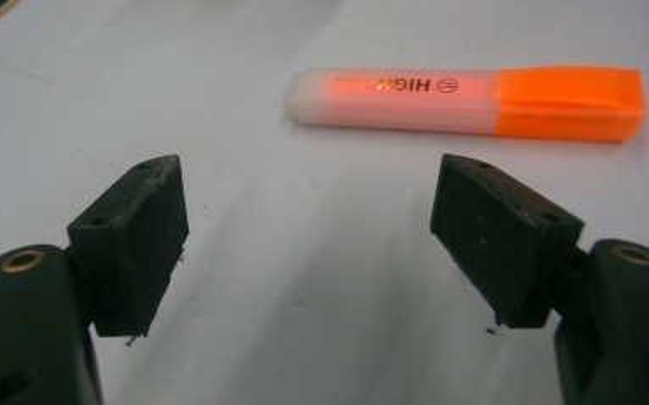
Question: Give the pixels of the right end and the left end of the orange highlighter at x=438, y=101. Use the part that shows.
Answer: x=646, y=106 and x=285, y=97

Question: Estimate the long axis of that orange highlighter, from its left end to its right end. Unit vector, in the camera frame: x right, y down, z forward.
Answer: (0.96, 0.12, -0.27)

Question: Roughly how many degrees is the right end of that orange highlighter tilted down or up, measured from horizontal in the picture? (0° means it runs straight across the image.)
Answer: 2° down

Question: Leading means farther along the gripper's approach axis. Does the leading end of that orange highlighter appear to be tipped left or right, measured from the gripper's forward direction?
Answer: left

